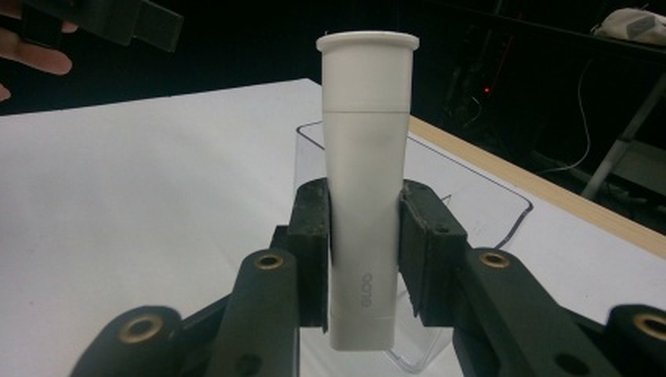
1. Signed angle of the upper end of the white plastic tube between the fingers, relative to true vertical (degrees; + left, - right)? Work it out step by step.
Ends: upper (366, 31); lower (363, 350)
Axis, lower to upper (right, down, forward): x=-0.03, y=-0.91, z=-0.41
Up: x=0.11, y=-0.82, z=-0.56
Result: 10
